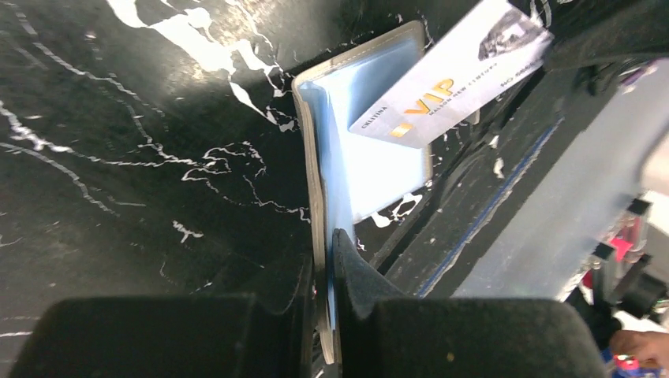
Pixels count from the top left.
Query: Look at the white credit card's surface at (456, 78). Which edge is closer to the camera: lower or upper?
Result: upper
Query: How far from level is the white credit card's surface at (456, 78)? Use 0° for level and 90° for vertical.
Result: 45°
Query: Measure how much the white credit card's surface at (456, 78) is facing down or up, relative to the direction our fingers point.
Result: down by 16°
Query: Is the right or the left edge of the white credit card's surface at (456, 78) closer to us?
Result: left
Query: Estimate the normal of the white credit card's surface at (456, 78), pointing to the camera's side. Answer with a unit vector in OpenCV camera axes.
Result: x=0.08, y=0.91, z=-0.41
